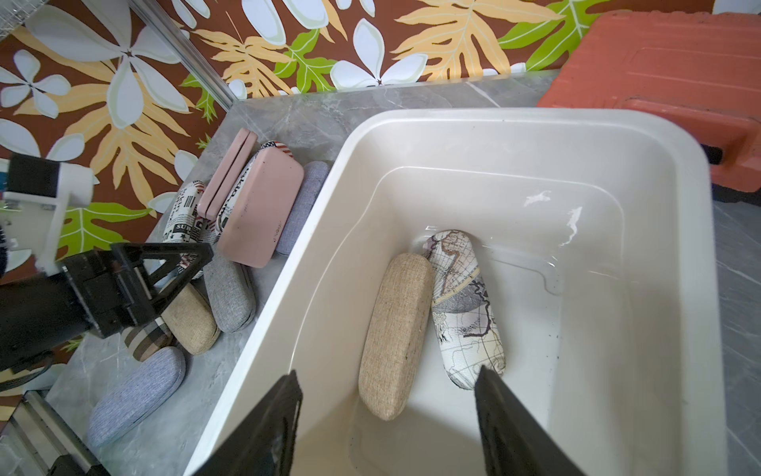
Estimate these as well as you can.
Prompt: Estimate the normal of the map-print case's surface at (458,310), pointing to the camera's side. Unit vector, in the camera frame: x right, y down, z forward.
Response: x=-0.30, y=-0.44, z=-0.84

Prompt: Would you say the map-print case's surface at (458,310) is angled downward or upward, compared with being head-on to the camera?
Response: up

